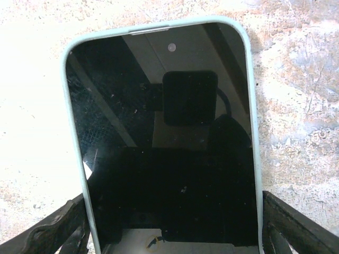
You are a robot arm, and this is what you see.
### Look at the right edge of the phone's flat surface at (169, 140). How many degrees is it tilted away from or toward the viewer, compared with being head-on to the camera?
3° toward.

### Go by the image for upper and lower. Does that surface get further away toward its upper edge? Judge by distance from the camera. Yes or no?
No.

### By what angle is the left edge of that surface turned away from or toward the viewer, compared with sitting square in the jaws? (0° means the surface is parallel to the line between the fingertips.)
2° away.

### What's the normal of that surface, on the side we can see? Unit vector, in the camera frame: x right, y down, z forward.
x=-0.05, y=0.13, z=-0.99

